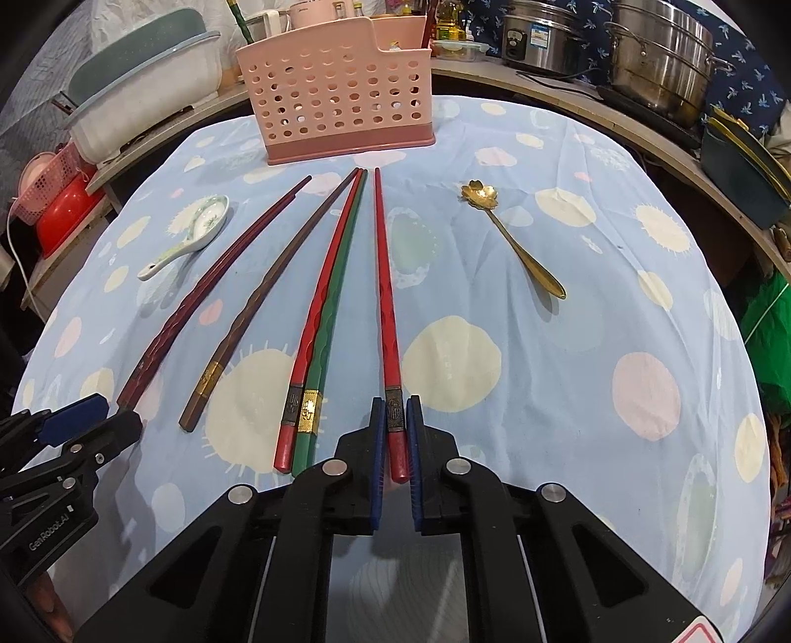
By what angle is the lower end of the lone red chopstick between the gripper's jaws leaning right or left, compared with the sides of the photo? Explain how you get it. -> Ends: lower 401,484; upper 376,168
Result: 5 degrees right
